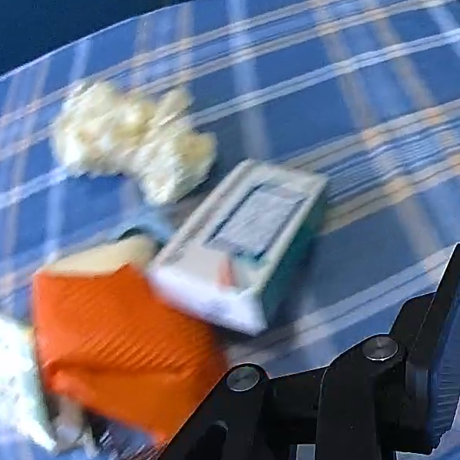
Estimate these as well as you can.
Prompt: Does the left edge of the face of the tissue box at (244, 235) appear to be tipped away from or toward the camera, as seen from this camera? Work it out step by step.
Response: Normal (right, down, forward): [-0.13, -0.80, -0.59]
Result: Away

